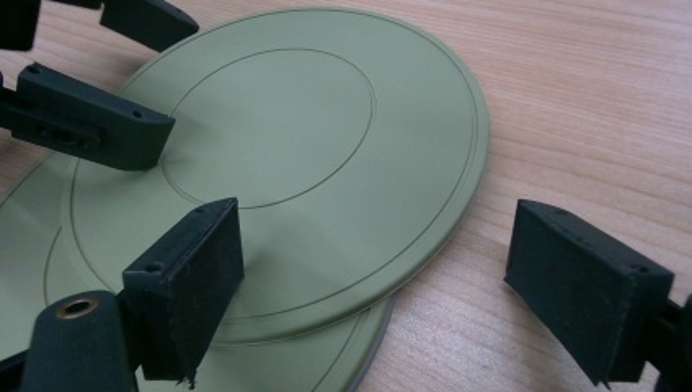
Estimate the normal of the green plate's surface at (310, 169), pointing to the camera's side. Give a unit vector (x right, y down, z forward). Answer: [-0.15, -0.54, -0.83]
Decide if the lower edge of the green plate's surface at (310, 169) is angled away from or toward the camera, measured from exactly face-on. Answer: toward
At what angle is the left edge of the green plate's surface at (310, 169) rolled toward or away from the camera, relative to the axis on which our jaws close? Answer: 9 degrees away
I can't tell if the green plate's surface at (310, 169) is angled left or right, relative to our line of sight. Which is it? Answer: left
